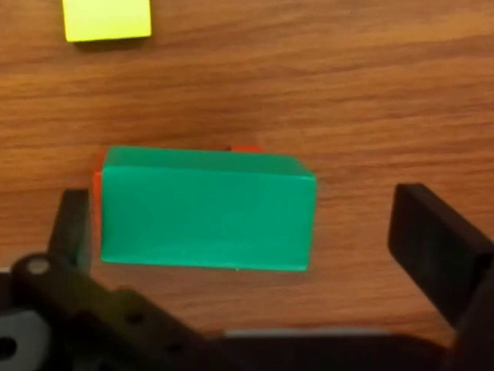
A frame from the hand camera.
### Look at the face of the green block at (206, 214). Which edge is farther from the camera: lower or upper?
lower

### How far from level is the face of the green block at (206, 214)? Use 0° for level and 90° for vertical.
2°

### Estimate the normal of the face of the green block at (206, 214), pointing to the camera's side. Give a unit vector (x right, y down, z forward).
x=0.14, y=0.32, z=-0.94

